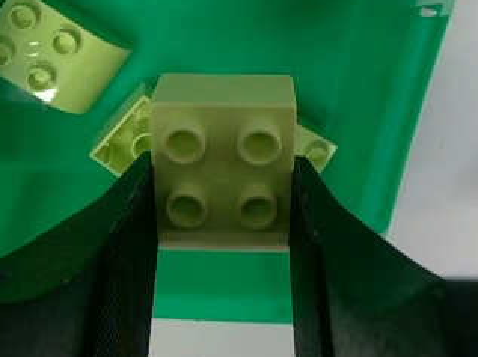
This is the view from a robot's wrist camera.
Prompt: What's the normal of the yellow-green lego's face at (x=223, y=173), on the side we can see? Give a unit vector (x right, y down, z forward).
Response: x=0.03, y=0.44, z=-0.90

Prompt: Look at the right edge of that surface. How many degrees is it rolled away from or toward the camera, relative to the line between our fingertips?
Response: Away by 3 degrees

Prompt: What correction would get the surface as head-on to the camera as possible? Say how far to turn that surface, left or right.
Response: 0 degrees

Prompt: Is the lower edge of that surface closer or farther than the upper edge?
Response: Farther

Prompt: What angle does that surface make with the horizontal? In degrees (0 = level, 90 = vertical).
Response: 8 degrees

